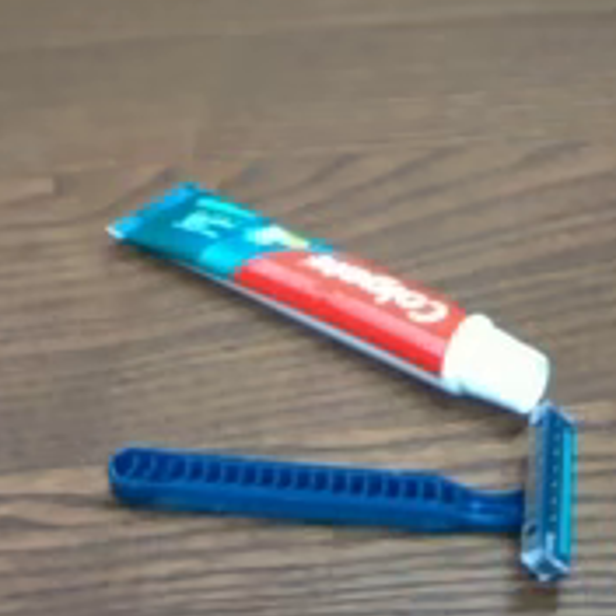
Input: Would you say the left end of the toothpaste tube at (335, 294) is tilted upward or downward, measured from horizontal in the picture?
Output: up
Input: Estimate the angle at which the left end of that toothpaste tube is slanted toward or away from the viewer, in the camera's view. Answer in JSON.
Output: {"direction": "away", "degrees": 34}
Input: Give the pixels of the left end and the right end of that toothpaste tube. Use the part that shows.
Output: (125, 196) and (544, 390)
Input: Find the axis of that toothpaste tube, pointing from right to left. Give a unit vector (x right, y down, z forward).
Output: [-0.75, -0.37, 0.55]
